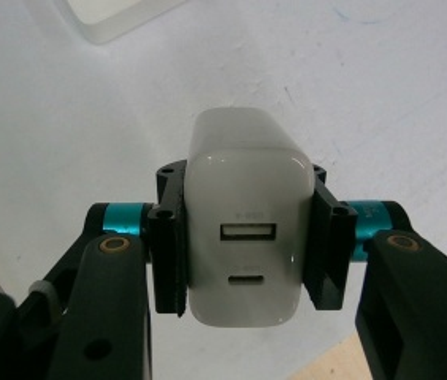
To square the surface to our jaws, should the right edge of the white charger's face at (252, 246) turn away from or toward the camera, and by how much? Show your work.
Normal (right, down, forward): (0.07, 0.32, -0.95)
Line between the fingertips: (1.00, 0.01, 0.06)
Result: 0°
